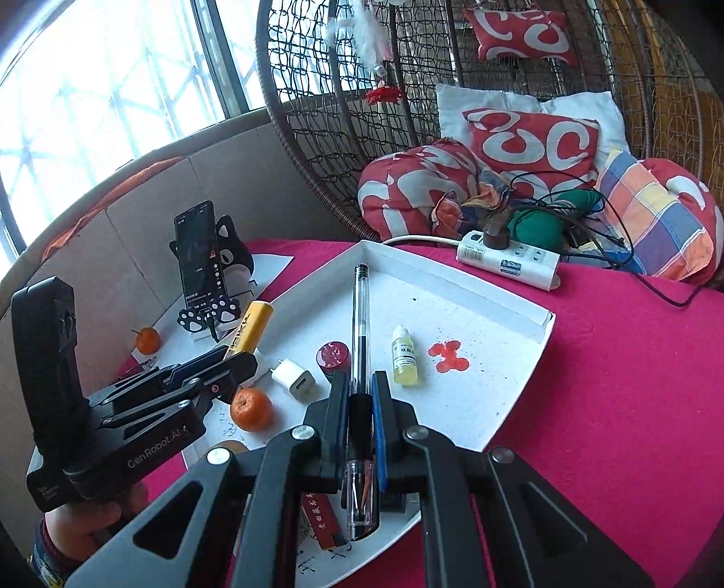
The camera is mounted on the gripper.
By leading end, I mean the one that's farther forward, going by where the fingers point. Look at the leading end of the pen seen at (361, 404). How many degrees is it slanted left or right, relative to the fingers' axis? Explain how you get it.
Ends: upper (361, 264); lower (361, 540)
Axis, lower to upper (right, down, forward): x=0.00, y=-0.73, z=0.69
Fingers: x=-0.01, y=-0.22, z=0.98
Result: 0°
